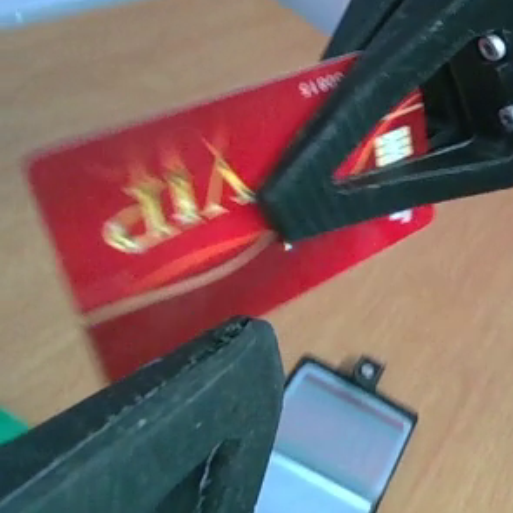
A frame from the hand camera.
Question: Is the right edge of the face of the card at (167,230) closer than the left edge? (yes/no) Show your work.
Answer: Normal (right, down, forward): (0.43, 0.34, -0.84)
Result: no

